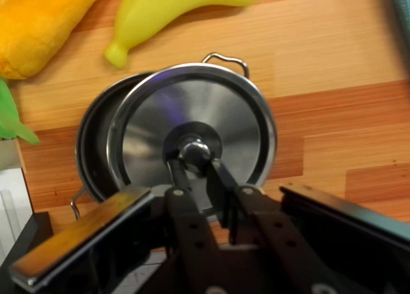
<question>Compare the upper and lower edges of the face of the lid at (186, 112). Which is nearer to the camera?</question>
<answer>upper</answer>
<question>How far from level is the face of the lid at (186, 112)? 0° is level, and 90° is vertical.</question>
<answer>0 degrees</answer>
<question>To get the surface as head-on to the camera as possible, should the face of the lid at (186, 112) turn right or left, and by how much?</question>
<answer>turn it 7 degrees left</answer>
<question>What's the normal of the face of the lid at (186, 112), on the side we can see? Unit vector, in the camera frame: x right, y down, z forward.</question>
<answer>(0.17, 0.29, -0.94)</answer>
